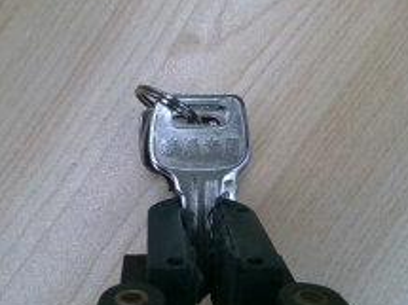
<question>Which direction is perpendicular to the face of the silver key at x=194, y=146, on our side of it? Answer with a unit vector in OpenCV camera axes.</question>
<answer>x=0.08, y=-0.20, z=-0.98</answer>
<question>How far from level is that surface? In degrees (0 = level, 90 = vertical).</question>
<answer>2°</answer>
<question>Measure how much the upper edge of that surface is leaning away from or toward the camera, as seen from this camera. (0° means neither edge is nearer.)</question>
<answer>12° away</answer>
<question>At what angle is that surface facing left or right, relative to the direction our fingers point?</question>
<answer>2° left</answer>
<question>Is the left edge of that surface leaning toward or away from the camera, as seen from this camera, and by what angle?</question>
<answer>4° toward</answer>
